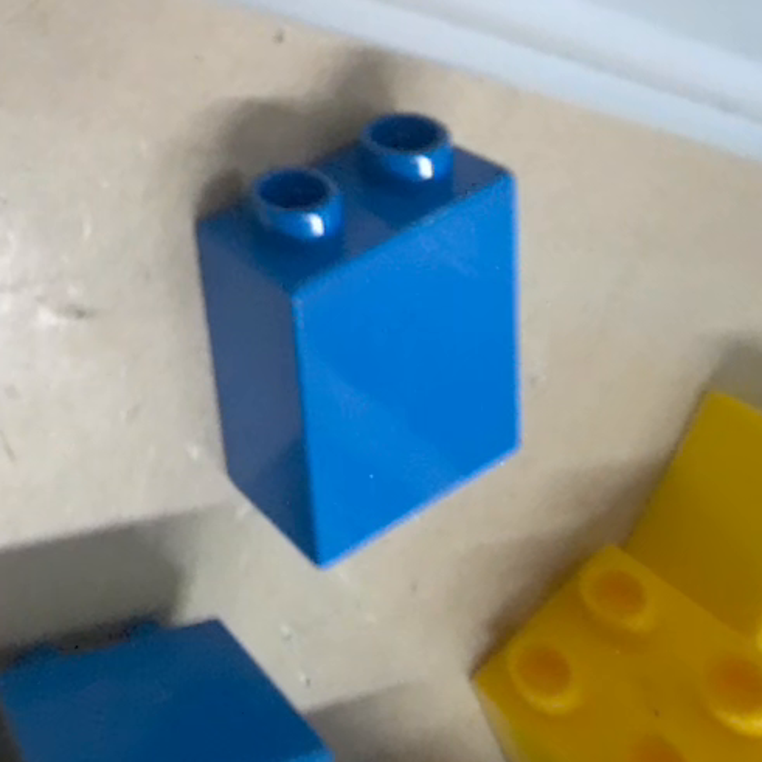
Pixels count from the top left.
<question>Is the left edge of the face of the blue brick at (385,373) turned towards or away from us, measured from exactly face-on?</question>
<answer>towards us</answer>
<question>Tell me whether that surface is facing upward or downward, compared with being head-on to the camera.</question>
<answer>downward</answer>
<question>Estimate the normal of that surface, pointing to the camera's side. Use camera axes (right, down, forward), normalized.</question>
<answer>x=0.69, y=0.48, z=-0.54</answer>
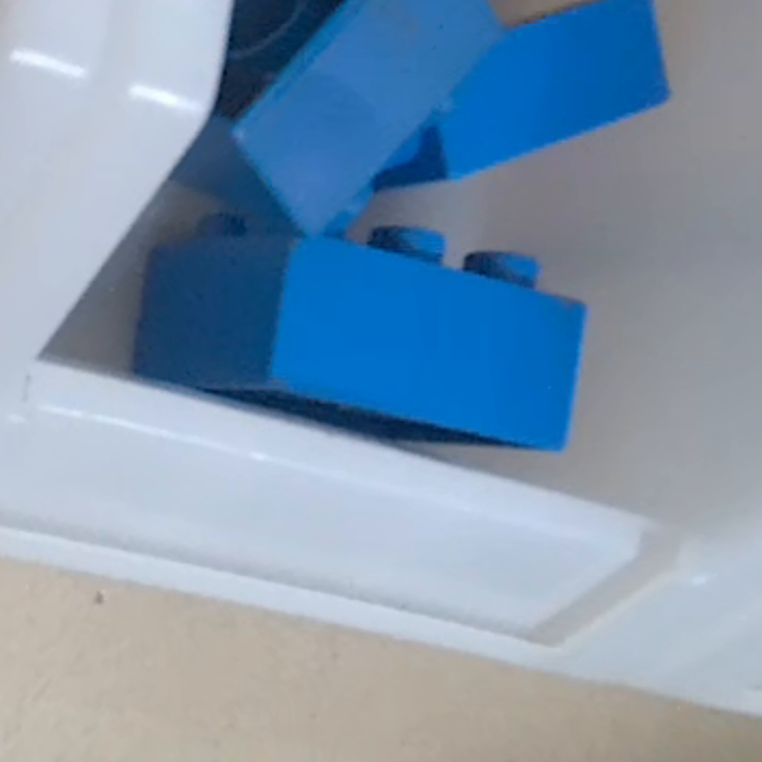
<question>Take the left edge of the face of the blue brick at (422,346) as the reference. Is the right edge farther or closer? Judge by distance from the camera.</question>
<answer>farther</answer>
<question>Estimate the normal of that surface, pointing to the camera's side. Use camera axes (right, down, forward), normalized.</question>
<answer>x=0.65, y=0.01, z=-0.76</answer>
